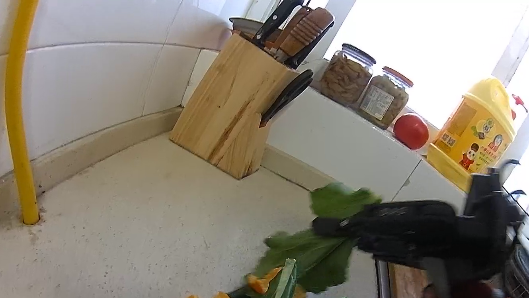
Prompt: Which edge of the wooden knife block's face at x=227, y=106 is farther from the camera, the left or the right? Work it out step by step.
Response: Normal (right, down, forward): [-0.40, 0.14, -0.90]
Result: The left edge.

